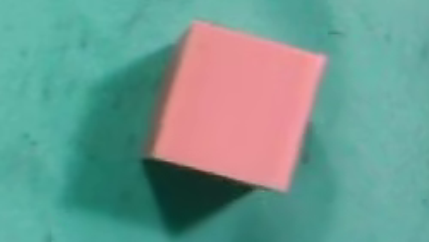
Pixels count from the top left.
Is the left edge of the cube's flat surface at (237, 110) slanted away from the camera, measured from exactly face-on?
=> no
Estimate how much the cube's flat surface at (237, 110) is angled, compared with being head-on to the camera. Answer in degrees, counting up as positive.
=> 8
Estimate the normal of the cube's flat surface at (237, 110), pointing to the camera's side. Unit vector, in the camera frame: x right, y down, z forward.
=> x=0.16, y=-0.12, z=-0.98
